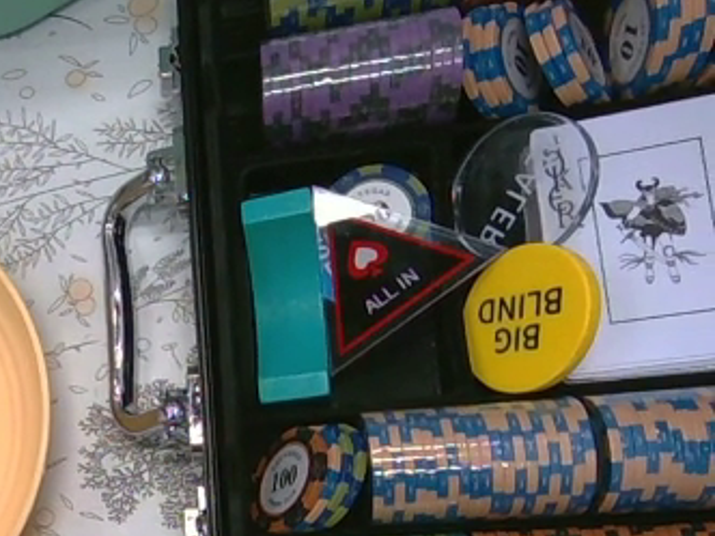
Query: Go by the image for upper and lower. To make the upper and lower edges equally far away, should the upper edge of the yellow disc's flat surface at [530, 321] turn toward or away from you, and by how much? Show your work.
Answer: Normal (right, down, forward): [-0.69, -0.17, -0.70]
Result: Turn it 10° toward me.
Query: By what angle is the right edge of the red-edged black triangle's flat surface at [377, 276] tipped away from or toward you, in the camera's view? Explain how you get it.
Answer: Normal (right, down, forward): [-0.01, -0.21, -0.98]
Result: 0°.
